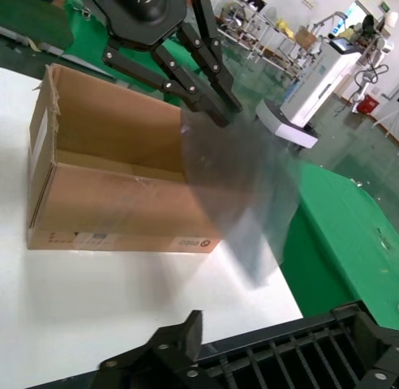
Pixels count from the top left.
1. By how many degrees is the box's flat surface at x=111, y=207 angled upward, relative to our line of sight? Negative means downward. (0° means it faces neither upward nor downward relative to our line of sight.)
-48
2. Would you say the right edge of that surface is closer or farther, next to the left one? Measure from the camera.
Farther
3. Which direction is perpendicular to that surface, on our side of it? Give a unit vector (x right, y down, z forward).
x=0.27, y=0.72, z=-0.64
